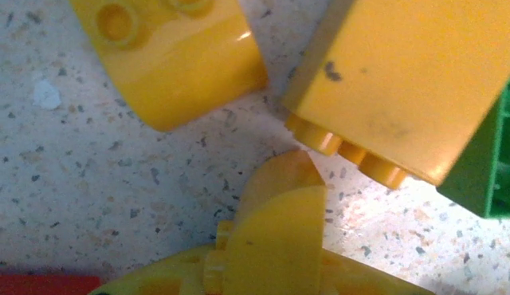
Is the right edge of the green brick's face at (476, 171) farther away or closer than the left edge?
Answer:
closer
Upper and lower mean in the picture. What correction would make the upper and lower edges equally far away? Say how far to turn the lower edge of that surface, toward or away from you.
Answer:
turn it toward me by 7 degrees
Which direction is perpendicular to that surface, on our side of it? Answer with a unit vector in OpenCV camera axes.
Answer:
[-1.00, 0.06, -0.06]
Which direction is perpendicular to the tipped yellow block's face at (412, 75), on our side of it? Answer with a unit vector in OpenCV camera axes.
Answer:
[0.01, 0.21, -0.98]
